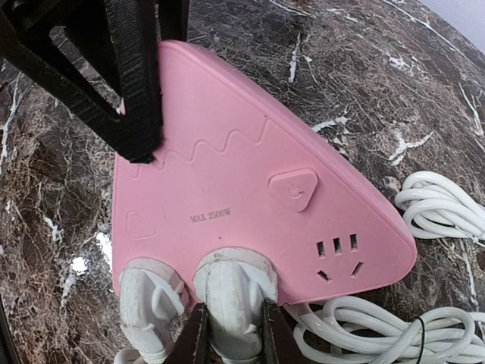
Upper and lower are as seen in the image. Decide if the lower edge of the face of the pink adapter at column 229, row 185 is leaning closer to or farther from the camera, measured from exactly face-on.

Farther

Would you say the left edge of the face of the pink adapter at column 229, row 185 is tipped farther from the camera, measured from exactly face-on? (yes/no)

Yes

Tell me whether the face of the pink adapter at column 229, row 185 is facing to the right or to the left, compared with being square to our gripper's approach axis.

Left

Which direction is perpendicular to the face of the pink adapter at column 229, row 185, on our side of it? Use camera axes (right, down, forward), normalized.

[-0.14, 0.36, -0.92]

